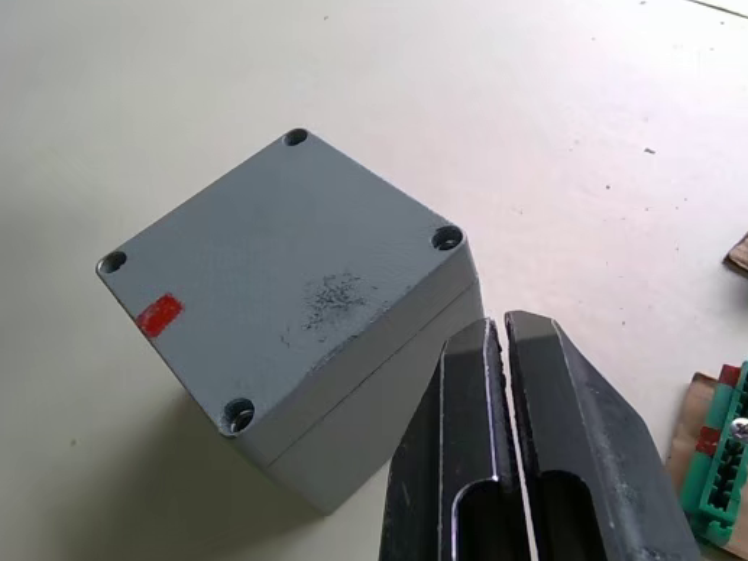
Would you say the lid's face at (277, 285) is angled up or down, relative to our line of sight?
Up
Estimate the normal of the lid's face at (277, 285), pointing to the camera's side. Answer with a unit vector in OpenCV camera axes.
x=-0.25, y=-0.59, z=-0.77
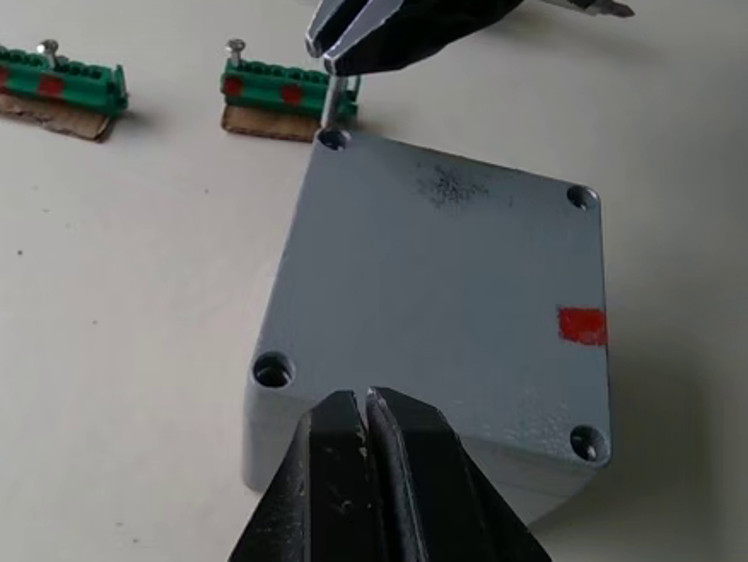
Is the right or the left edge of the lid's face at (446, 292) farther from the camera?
The right edge
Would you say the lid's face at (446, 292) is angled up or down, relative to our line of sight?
Up
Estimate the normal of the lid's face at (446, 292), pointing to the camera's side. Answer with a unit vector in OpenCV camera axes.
x=0.19, y=-0.57, z=-0.80
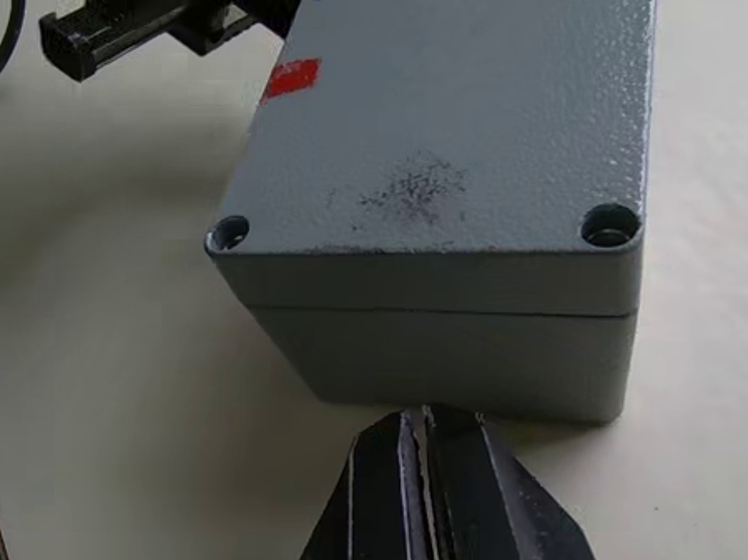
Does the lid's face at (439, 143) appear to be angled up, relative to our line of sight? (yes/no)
Yes
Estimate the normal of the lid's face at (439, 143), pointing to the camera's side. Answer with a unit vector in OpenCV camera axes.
x=-0.29, y=-0.59, z=-0.76
